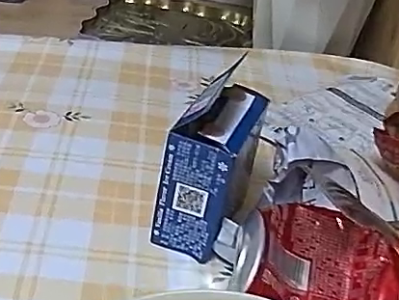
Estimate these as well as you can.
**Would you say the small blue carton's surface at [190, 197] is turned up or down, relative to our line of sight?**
Down

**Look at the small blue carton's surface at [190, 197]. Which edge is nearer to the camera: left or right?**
The right edge

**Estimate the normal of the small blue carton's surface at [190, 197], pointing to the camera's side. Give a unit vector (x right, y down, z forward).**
[-0.32, 0.46, -0.83]

